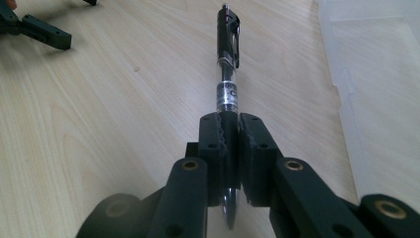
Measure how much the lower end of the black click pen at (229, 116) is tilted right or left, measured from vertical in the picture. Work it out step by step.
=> Ends: lower (232, 228); upper (227, 4)
Result: right by 1 deg
